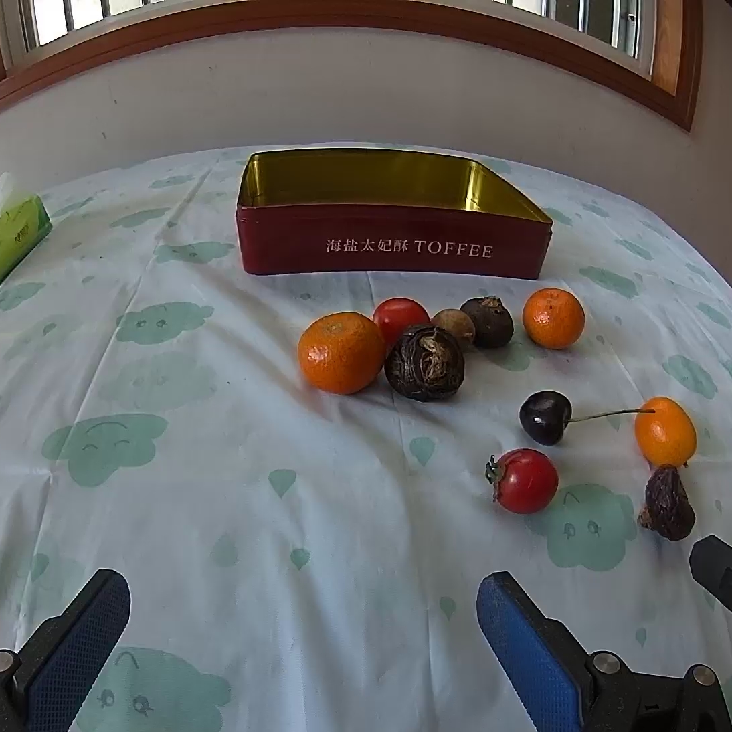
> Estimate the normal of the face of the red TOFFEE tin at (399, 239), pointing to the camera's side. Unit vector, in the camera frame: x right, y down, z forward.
(0.16, 0.63, -0.76)
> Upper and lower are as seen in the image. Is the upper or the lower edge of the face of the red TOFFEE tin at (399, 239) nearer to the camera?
The upper edge.
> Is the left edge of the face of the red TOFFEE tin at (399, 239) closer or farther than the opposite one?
Closer.
